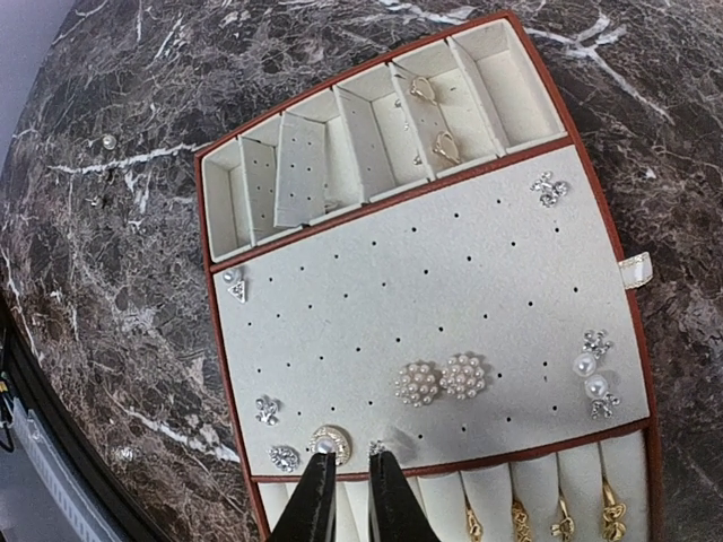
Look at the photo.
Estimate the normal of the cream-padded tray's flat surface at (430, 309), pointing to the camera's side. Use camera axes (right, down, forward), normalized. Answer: [-0.40, -0.10, -0.91]
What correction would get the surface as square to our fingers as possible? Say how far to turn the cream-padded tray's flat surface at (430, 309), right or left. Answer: Turn it 28 deg right.
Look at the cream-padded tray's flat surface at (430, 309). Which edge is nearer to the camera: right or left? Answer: Right.
